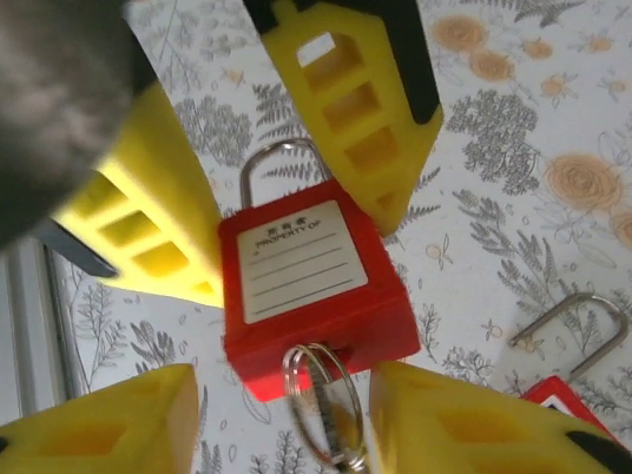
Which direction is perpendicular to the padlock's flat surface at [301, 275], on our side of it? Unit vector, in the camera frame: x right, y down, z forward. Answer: [-0.28, -0.68, -0.67]
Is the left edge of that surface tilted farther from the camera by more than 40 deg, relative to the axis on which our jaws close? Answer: nope
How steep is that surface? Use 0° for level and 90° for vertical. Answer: 23 deg
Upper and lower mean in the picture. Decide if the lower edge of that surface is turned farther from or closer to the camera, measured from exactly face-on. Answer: closer
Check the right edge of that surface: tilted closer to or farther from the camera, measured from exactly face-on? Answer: closer
